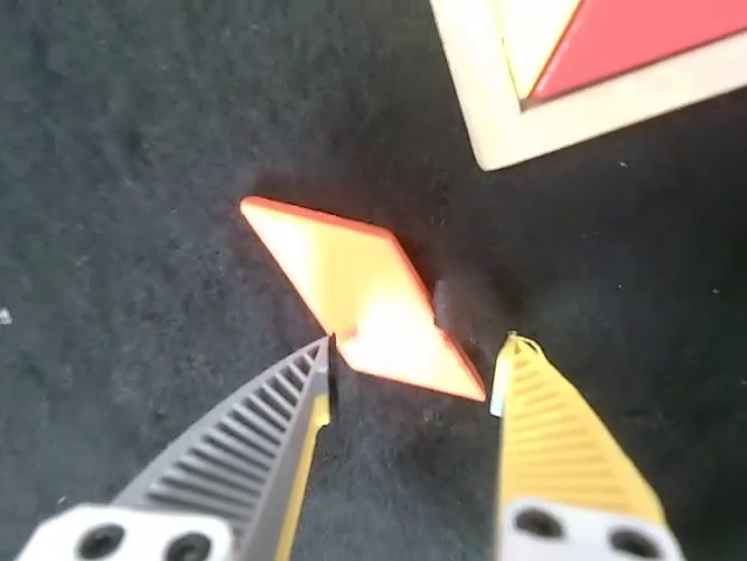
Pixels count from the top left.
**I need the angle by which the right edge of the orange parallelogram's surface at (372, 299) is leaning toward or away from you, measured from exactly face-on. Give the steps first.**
Normal (right, down, forward): [-0.08, 0.45, -0.89]
Result: 5° toward me

